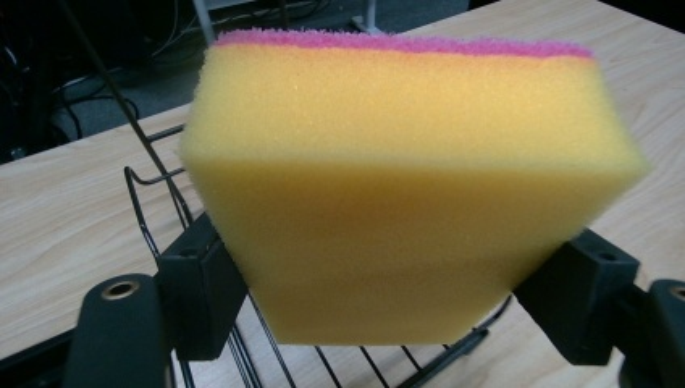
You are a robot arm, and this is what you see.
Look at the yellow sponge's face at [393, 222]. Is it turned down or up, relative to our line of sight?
Down.

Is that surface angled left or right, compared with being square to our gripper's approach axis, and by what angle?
0 degrees.

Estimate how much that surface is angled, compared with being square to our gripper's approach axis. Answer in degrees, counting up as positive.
-36

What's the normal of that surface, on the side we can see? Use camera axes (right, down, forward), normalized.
(0.00, 0.81, -0.59)

